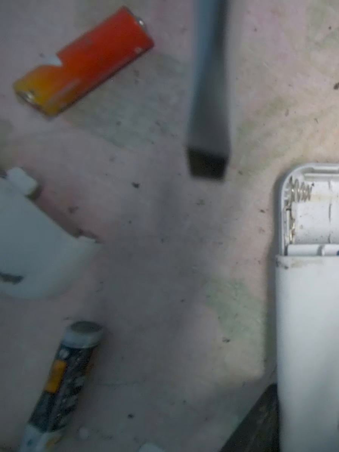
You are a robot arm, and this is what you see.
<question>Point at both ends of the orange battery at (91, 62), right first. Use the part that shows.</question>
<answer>(140, 19) and (37, 109)</answer>
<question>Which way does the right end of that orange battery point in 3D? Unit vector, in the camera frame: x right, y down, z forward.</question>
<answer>(0.65, -0.67, -0.37)</answer>
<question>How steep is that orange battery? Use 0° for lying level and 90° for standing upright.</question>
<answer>0°</answer>
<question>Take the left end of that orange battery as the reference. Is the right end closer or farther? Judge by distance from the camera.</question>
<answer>closer</answer>
